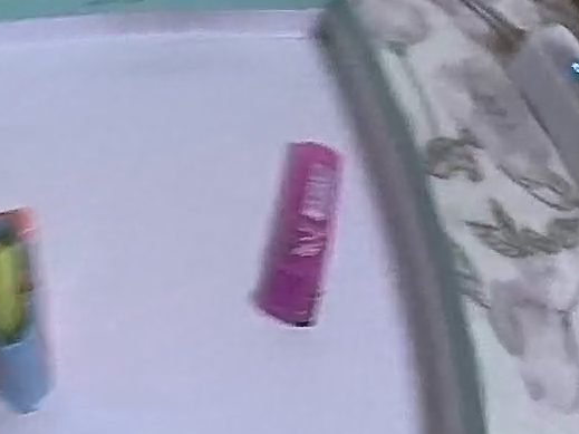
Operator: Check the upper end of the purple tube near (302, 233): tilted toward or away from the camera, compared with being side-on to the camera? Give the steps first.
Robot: Ends: upper (316, 142); lower (282, 324)
Axis, lower to upper (right, down, forward): x=0.19, y=-0.80, z=0.57
Result: Away from the camera.
